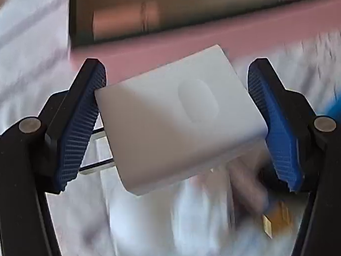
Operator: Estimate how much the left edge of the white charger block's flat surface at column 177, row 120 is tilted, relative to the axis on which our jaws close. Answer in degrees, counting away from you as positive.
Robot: 9
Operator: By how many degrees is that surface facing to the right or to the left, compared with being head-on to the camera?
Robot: 8° to the left.
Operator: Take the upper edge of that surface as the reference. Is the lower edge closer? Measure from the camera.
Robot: Yes.
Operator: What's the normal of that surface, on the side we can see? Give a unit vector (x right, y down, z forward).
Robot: x=-0.16, y=-0.28, z=-0.95
